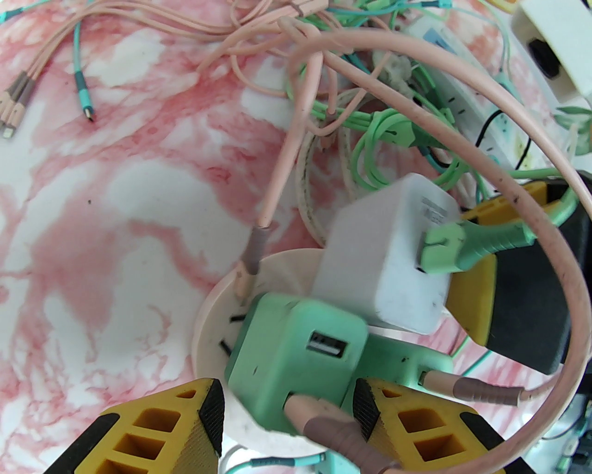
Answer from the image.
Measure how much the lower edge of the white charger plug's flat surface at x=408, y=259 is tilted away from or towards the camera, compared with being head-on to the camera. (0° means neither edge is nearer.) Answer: 3 degrees towards the camera.
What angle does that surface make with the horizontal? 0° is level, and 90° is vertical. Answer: 1 degree.
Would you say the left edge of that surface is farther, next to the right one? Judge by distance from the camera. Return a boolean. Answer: False
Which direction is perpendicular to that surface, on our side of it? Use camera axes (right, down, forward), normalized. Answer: [0.38, -0.11, -0.92]
